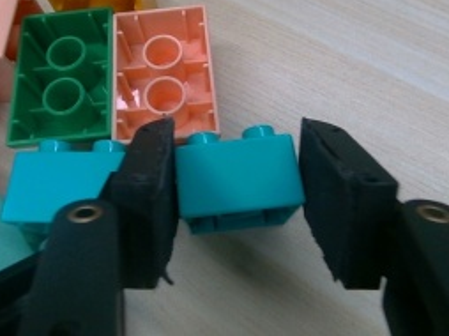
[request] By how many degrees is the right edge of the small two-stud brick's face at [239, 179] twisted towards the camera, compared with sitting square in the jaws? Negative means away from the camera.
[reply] 1
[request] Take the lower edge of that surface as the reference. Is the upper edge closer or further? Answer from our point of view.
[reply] Further.
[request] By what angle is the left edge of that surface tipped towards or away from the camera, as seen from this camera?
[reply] 4° towards the camera.
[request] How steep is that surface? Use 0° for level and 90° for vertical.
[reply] 3°.
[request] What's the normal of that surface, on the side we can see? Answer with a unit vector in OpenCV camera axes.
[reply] [0.04, -0.25, -0.97]
